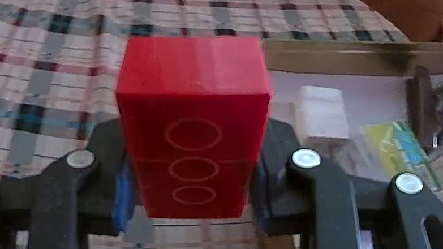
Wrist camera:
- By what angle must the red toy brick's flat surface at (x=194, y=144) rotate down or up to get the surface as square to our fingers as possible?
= Turn it up by 15°
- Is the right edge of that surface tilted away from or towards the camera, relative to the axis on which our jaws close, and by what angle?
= Towards the camera by 2°
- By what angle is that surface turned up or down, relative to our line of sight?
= Down by 53°
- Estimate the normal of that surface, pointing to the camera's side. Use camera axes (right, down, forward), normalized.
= (0.04, 0.76, -0.65)
